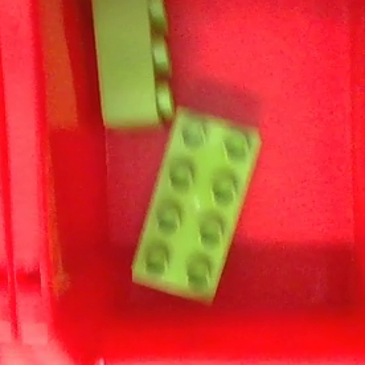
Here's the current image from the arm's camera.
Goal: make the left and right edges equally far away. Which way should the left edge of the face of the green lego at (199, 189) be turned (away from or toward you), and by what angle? turn it 4° toward me
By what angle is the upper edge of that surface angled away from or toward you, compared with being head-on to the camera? 1° toward
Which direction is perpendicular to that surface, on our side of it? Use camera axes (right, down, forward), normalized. [-0.09, 0.00, -1.00]
